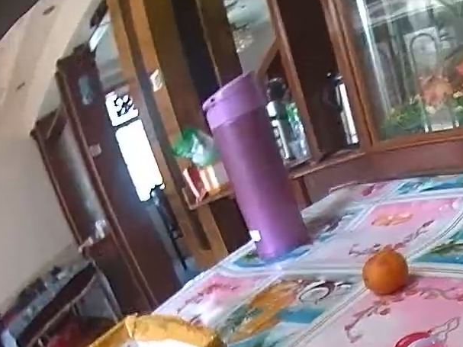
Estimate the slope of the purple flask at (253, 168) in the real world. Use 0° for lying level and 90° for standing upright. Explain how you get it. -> Ends: upper (223, 82); lower (288, 254)
Axis, lower to upper (right, down, forward): x=-0.41, y=-0.91, z=-0.02
Up: x=-0.39, y=-0.92, z=-0.04
Result: 89°
